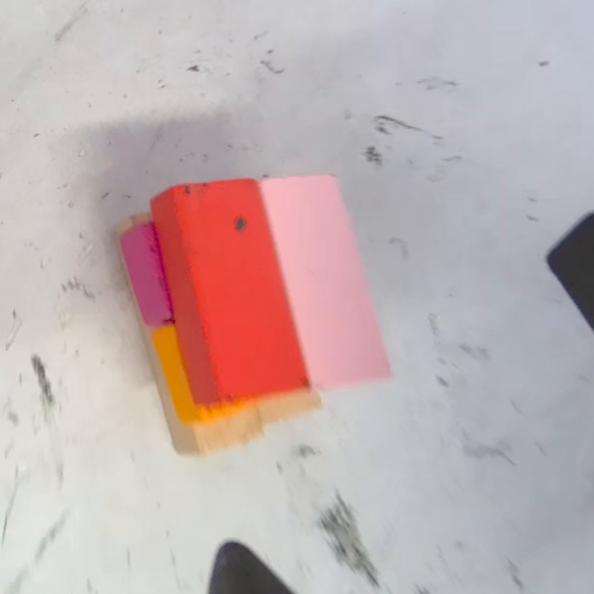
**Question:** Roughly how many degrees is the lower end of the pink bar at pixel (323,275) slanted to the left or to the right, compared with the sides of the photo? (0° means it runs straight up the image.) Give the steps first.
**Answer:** Ends: lower (351,386); upper (296,170)
Result: 14° right

